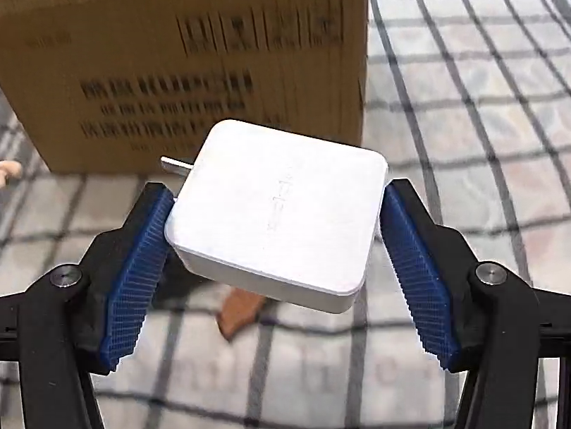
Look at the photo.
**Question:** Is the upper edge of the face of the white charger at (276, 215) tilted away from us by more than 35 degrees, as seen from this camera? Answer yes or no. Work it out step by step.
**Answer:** Normal (right, down, forward): [0.00, -0.34, -0.94]
Result: No.

